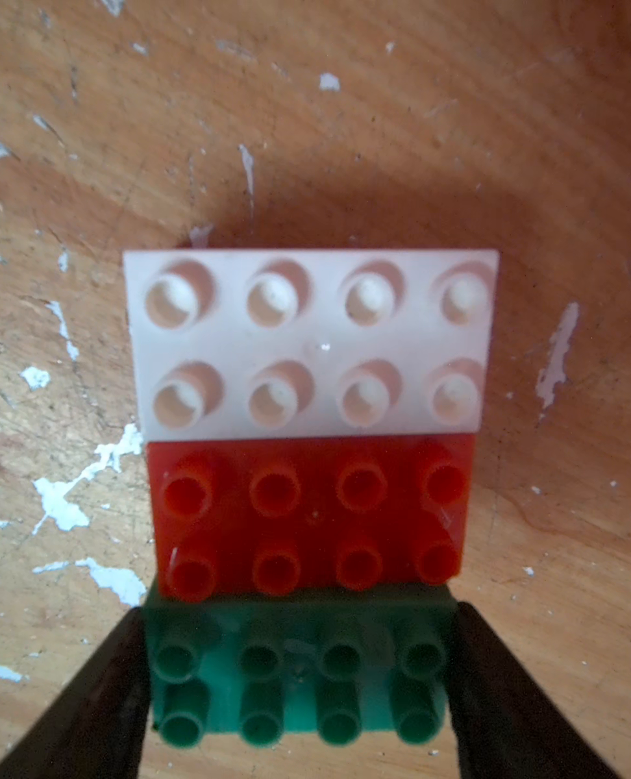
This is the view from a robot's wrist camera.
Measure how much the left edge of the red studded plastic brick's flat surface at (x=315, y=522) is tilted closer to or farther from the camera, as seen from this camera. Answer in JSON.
{"direction": "closer", "degrees": 6}
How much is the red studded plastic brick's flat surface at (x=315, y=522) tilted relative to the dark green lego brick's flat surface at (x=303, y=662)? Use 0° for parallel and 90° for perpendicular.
3°
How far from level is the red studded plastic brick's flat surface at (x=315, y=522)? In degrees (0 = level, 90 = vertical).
1°
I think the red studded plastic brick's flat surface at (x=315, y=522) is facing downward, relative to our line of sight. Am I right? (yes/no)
Yes
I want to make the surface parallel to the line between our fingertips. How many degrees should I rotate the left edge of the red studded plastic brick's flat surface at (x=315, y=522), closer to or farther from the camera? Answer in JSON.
{"turn": "farther", "degrees": 4}
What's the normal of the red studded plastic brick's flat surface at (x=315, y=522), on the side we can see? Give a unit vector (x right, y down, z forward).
(0.09, 0.26, -0.96)
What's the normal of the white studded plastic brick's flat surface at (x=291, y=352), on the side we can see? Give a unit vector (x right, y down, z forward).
(0.09, 0.23, -0.97)
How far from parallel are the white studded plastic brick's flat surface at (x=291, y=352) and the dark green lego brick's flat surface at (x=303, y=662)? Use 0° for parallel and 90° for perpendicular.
2°
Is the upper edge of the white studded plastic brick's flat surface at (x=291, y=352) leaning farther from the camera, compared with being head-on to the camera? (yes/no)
No
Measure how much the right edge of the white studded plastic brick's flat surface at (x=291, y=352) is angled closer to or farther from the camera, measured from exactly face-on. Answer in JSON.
{"direction": "farther", "degrees": 2}
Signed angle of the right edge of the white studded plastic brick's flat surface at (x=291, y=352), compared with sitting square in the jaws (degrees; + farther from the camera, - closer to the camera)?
4
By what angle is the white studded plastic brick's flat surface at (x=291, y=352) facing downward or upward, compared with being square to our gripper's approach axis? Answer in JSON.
{"direction": "up", "degrees": 14}
